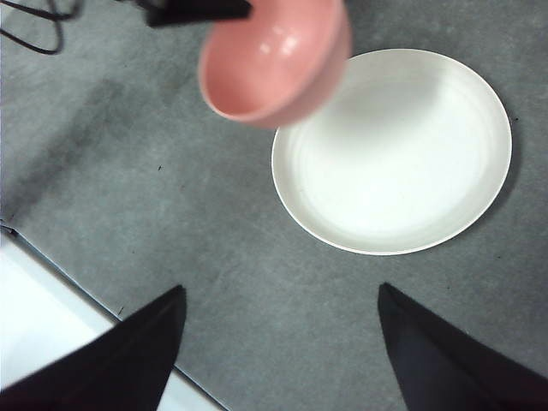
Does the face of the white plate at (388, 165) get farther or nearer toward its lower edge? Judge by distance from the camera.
nearer
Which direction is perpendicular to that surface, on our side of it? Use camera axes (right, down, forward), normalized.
(-0.33, -0.35, -0.88)
